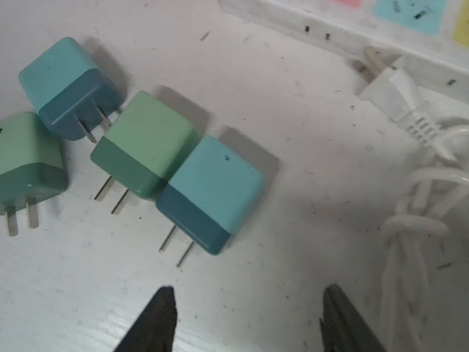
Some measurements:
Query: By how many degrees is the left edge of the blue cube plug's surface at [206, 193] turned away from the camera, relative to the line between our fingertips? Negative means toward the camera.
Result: 3
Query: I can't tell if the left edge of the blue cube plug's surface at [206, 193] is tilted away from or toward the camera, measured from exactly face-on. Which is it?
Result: Away from the camera
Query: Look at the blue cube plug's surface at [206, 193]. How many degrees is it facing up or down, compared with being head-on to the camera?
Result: Up by 7 degrees
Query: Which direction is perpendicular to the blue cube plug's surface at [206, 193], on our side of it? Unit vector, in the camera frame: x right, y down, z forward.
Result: (-0.09, -0.17, -0.98)
